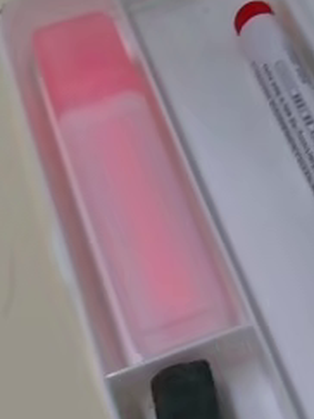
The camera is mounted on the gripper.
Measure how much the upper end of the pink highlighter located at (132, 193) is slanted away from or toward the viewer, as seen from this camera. away from the viewer by 35 degrees
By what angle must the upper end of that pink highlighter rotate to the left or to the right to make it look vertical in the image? turn it to the right by 19 degrees
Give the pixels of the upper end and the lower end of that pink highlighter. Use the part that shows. (73, 18) and (183, 346)
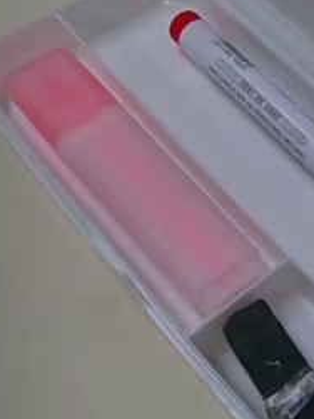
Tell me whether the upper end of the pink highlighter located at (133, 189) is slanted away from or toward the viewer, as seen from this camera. away from the viewer
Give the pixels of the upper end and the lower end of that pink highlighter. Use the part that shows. (25, 64) and (229, 301)
